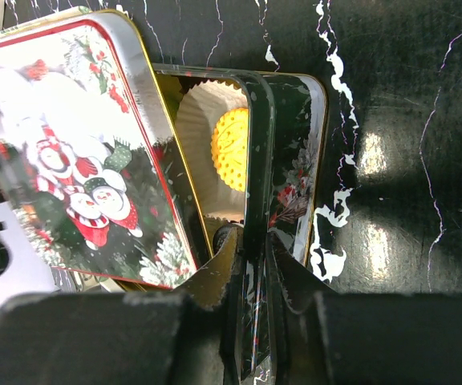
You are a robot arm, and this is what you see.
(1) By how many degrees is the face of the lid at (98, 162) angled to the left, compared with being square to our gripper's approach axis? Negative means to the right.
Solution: 27
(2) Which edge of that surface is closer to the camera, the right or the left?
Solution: right
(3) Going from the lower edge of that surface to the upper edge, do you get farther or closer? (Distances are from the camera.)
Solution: closer
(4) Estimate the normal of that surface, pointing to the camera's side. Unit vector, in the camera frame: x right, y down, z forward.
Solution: x=-0.50, y=0.45, z=-0.74
